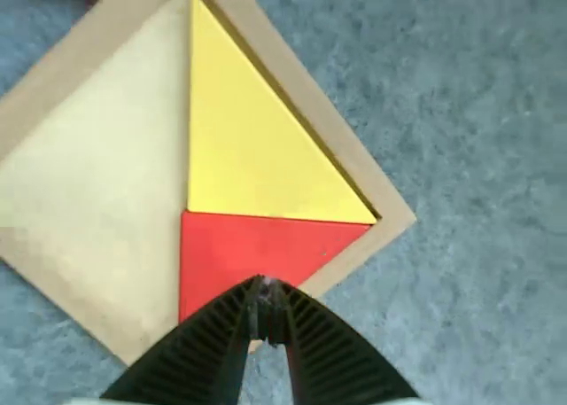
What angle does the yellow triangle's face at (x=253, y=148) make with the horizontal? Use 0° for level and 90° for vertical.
1 degree

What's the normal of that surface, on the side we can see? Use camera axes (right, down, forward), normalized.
[0.09, 0.21, -0.97]

